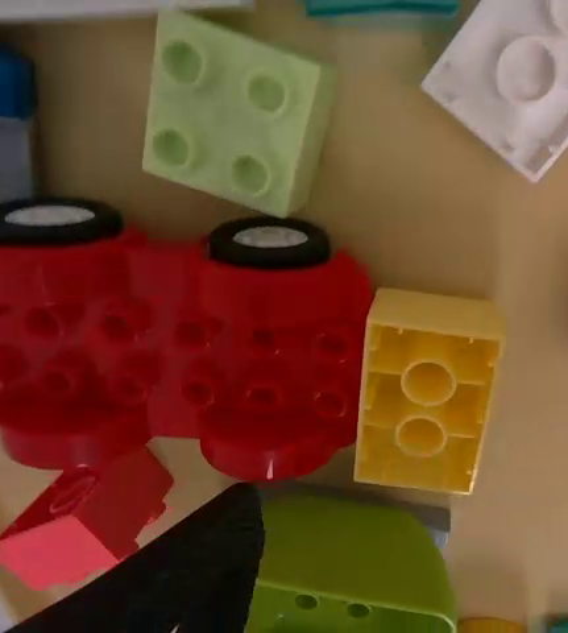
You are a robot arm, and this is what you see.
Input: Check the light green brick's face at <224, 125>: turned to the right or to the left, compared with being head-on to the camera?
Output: left
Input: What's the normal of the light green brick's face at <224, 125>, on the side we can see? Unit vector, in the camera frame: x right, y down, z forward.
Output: x=-0.27, y=0.39, z=-0.88
